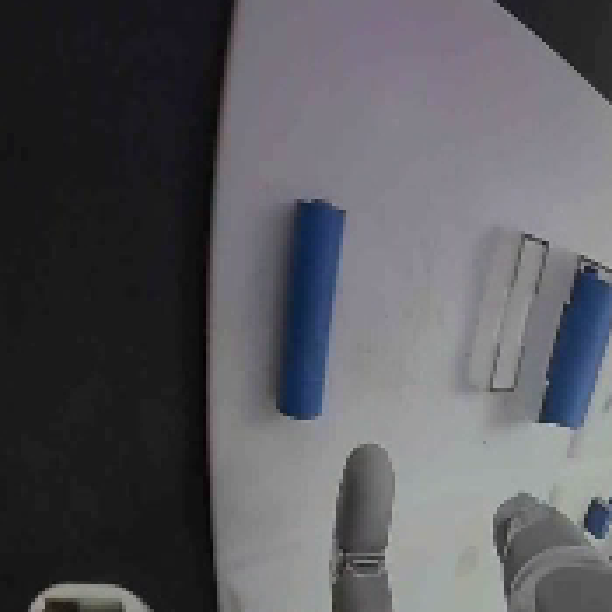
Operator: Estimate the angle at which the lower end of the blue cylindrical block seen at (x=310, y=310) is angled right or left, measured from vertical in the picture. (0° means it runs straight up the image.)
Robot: Left by 5 deg.
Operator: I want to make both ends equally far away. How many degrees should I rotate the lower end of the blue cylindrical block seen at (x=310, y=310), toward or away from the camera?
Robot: Turn it toward the camera by 10 deg.
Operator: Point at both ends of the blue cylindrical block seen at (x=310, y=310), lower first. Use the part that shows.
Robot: (x=302, y=418) and (x=321, y=200)
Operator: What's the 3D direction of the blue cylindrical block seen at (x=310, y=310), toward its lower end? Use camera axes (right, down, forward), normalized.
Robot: x=-0.09, y=0.98, z=0.17
